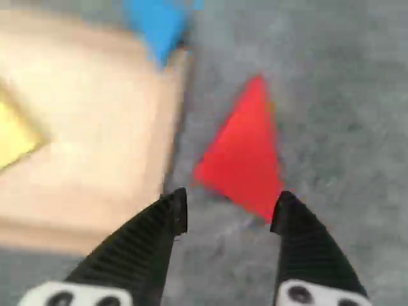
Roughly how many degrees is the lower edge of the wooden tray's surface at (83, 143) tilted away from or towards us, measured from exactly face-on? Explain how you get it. Normal (right, down, forward): [0.21, 0.23, -0.95]
Result: away from us by 12 deg
